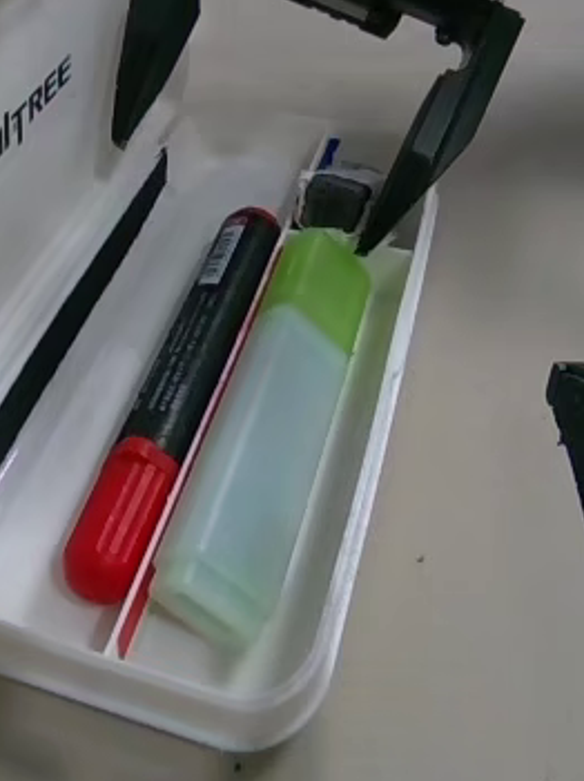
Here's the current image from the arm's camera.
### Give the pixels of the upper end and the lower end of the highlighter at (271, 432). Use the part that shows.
(338, 230) and (200, 641)

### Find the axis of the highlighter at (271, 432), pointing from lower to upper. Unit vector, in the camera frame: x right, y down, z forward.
x=0.25, y=-0.76, z=0.60

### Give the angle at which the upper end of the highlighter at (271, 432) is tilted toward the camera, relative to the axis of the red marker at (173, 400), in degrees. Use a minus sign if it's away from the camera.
2

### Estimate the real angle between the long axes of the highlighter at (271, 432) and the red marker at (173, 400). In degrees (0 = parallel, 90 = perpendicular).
2 deg.

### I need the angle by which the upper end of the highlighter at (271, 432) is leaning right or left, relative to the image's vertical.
19 deg right.

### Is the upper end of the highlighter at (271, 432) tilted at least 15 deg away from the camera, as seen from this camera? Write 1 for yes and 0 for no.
1

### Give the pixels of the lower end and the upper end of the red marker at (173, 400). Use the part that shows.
(82, 597) and (261, 208)

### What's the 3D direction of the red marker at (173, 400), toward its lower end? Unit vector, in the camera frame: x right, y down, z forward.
x=-0.26, y=0.74, z=-0.63

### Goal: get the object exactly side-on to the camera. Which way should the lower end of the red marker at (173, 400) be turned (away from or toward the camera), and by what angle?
Turn it 38 deg away from the camera.

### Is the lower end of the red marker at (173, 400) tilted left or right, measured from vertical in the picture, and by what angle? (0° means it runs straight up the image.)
25 deg left.

